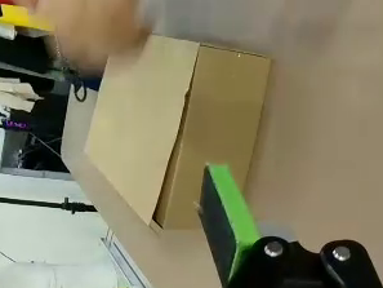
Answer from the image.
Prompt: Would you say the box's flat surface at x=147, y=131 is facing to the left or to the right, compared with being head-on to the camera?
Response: To the left

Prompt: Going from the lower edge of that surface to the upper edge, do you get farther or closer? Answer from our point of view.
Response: Farther

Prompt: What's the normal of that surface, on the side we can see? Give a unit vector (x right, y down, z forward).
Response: (-0.86, -0.08, -0.50)

